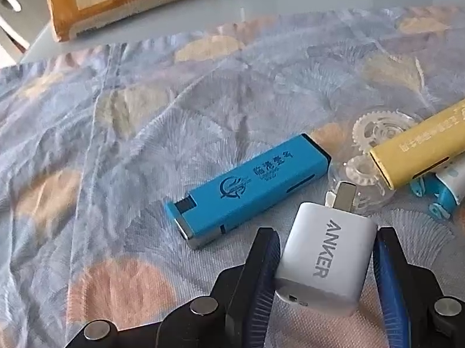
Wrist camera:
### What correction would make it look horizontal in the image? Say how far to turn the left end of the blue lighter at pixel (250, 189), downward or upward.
Turn it upward by 30°

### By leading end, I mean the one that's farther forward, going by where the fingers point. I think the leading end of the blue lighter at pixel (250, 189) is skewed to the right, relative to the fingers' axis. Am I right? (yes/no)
Yes

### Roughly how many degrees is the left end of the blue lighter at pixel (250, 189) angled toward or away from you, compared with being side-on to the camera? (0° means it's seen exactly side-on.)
Toward me by 18°

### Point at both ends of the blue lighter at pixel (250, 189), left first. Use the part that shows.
(177, 231) and (323, 146)

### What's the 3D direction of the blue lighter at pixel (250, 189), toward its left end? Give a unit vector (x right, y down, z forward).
x=-0.84, y=0.46, z=-0.27

